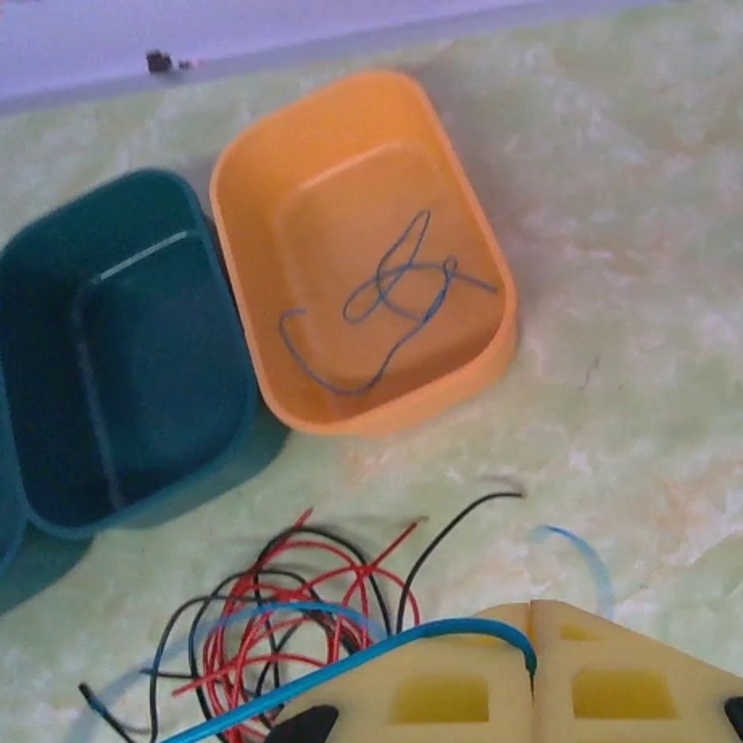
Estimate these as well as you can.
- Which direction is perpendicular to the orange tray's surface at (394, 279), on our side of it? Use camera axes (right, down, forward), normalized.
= [-0.39, -0.31, -0.87]
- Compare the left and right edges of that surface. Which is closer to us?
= Right
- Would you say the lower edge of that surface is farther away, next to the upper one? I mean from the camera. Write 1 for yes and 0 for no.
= 0
